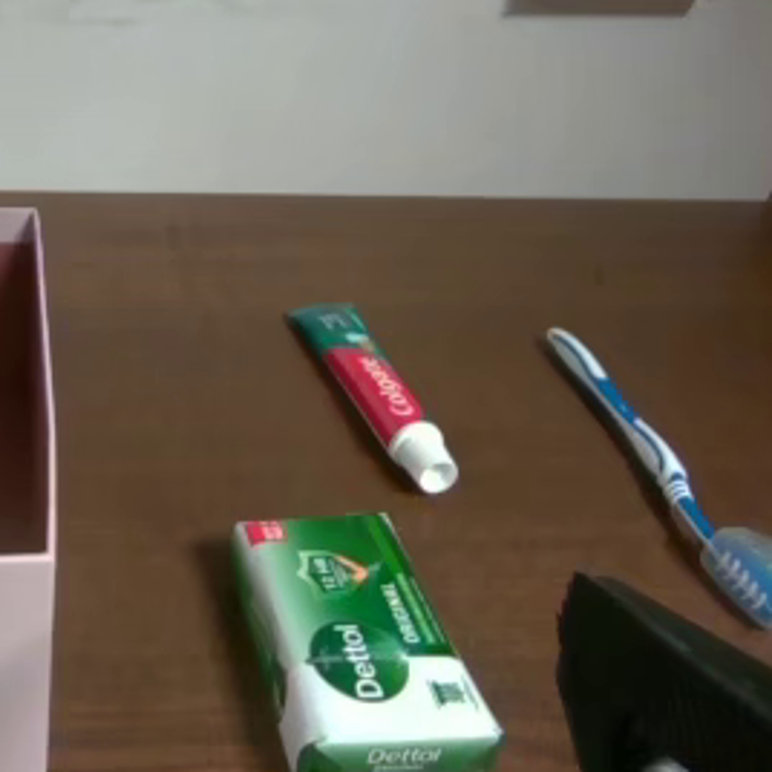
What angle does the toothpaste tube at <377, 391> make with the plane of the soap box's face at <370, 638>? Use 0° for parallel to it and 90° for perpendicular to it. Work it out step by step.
Ends: lower <445, 489>; upper <311, 298>
Axis, upper to lower (right, down, forward): x=0.36, y=0.53, z=-0.77
Other normal: x=0.20, y=-0.82, z=-0.54
Result: 3 degrees
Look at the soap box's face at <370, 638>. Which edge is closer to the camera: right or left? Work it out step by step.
Normal (right, down, forward): x=0.20, y=-0.82, z=-0.54
Result: Left
